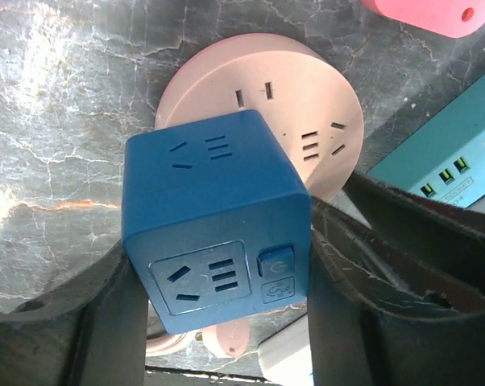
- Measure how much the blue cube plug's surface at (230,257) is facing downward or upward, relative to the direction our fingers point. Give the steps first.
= Normal (right, down, forward): [0.22, 0.56, -0.80]
Fingers: [-0.02, -0.77, 0.64]
Result: 15° up
